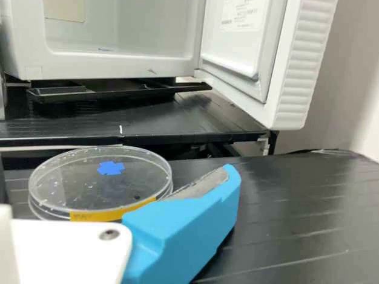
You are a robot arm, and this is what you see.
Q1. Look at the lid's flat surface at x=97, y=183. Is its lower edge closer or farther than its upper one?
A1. closer

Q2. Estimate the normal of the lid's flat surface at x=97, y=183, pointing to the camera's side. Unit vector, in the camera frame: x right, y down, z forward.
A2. (0.11, -0.91, -0.41)

